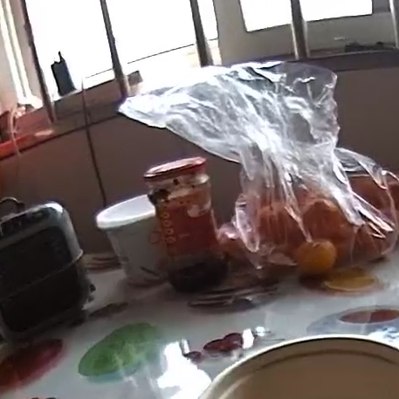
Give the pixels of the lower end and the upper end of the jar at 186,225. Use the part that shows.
201,290 and 173,160
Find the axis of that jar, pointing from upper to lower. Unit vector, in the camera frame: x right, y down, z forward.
[0.20, 0.96, 0.21]
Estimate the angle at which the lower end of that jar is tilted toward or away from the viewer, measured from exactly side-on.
15° away.
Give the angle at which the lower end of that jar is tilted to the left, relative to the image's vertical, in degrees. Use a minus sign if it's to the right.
-12
